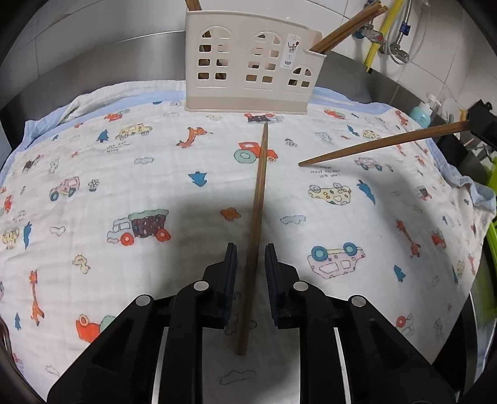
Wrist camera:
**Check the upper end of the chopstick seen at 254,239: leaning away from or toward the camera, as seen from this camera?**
Away.

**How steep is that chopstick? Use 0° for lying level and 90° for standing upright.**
0 degrees.

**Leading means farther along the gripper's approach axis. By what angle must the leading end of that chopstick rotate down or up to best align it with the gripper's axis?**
Turn it down by 37 degrees.

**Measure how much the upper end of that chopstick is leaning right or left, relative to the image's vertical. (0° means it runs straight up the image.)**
Right by 6 degrees.

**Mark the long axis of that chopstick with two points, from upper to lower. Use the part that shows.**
266,122 and 240,355

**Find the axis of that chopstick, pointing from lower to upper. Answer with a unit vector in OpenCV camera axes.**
(0.12, -0.79, 0.60)

